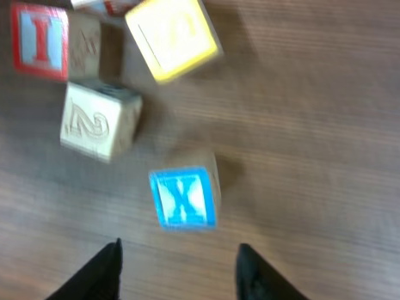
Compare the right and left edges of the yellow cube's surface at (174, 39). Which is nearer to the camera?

Right.

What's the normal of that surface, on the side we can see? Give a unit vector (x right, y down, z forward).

x=-0.16, y=0.31, z=-0.94

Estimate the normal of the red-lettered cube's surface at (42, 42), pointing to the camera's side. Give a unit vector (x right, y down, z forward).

x=-0.14, y=0.30, z=-0.94

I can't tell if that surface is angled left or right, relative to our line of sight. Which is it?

Left.

